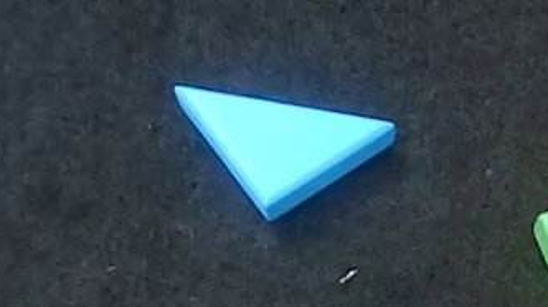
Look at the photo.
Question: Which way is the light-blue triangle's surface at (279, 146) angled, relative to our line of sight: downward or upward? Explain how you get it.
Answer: Normal (right, down, forward): [-0.12, -0.50, -0.86]
Result: Upward.

